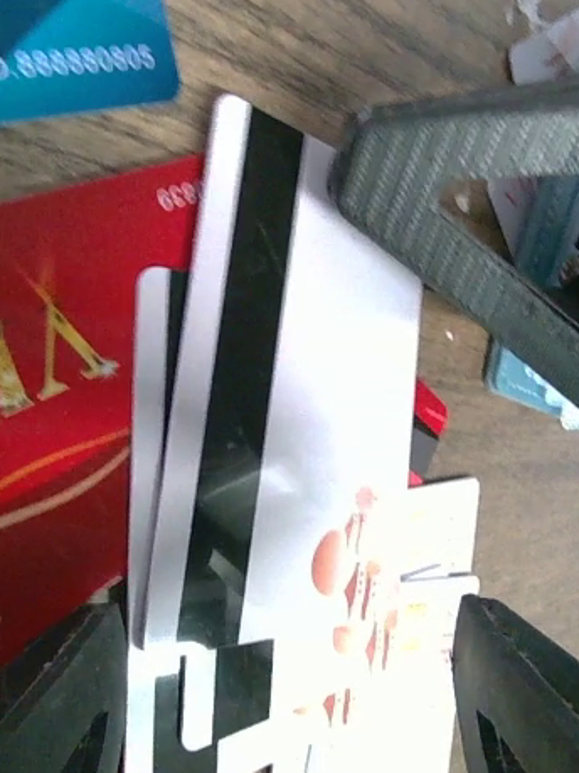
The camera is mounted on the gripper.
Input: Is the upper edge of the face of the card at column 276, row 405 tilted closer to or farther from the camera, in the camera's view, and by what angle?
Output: 8° closer.
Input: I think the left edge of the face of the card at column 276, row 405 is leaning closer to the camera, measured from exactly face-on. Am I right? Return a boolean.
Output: True
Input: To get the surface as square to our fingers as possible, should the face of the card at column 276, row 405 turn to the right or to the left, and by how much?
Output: Turn it 44° left.
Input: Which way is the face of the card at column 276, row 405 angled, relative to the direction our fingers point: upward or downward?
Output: Up.
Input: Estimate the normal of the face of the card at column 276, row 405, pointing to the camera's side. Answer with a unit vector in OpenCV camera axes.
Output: x=0.67, y=0.08, z=-0.73
